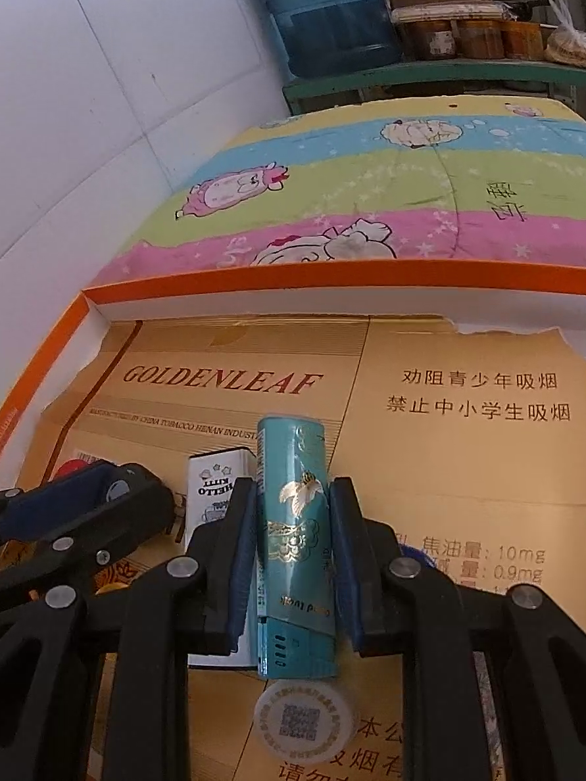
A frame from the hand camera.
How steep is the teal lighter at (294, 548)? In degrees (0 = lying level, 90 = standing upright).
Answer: 10 degrees
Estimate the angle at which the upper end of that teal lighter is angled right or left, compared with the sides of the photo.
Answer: 1 degree left
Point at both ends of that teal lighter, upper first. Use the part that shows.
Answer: (292, 416) and (297, 678)
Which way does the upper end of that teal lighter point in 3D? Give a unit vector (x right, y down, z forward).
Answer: (-0.02, -0.88, 0.48)
